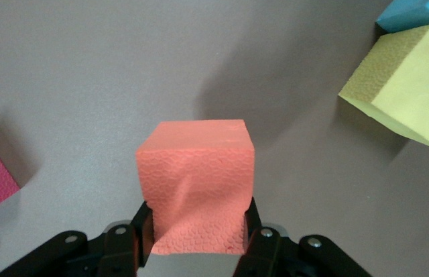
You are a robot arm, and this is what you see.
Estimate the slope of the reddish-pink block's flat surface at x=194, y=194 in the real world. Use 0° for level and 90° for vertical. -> 1°
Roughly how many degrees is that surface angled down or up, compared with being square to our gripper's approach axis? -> Down by 8°
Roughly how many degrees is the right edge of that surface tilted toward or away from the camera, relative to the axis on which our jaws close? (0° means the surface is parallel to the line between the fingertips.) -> Toward the camera by 1°
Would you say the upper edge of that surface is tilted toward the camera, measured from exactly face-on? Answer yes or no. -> Yes
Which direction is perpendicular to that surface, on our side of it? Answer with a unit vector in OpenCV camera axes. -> (-0.02, 0.29, -0.96)
